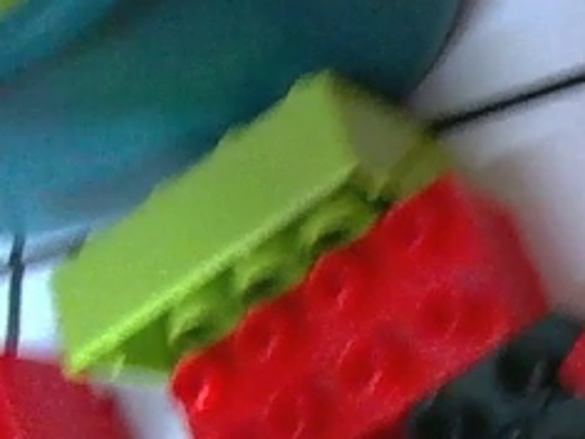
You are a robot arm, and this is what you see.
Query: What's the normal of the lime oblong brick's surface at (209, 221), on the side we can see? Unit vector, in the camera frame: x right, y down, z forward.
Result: [-0.70, -0.26, -0.67]
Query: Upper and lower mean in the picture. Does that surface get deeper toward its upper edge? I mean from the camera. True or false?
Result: true
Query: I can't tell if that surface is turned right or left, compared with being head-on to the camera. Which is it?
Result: left
